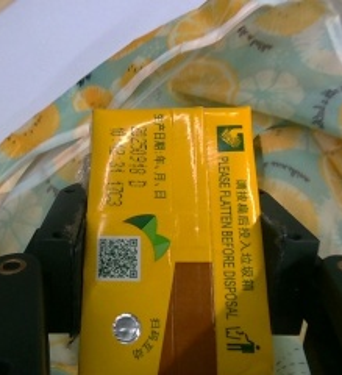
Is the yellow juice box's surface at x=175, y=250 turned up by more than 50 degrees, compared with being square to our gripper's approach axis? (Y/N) N
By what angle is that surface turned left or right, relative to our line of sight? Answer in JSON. {"direction": "right", "degrees": 6}
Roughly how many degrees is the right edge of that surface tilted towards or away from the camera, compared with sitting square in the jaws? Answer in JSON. {"direction": "towards", "degrees": 1}
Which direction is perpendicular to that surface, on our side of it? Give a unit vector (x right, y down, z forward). [0.09, -0.31, -0.95]
